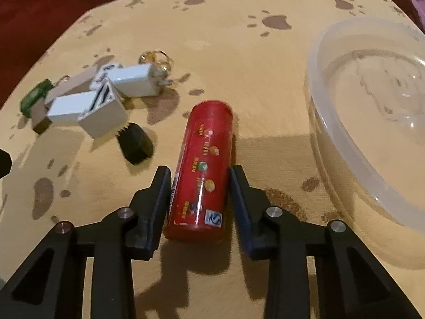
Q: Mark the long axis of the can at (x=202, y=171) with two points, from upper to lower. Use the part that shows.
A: (x=210, y=99) and (x=194, y=242)
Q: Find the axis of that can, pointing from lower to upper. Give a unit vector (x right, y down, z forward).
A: (0.08, -0.86, 0.50)
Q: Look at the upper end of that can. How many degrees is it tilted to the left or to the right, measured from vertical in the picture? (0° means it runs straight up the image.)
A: 7° to the right
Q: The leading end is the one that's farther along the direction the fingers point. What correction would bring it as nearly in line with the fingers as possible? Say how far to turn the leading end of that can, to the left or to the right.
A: turn it 7° to the left
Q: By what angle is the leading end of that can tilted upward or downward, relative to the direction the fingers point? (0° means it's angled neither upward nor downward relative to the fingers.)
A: 34° upward
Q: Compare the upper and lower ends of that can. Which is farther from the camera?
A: the upper end
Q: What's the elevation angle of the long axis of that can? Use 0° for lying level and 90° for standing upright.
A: 4°
